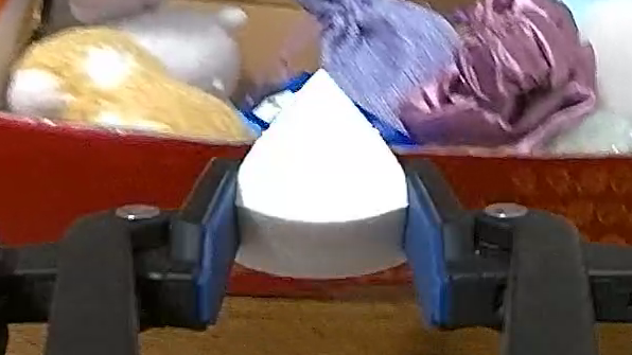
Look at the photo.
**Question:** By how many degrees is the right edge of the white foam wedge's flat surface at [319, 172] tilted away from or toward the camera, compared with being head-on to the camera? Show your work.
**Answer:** Normal (right, down, forward): (-0.02, -0.75, -0.67)
Result: 1 deg toward

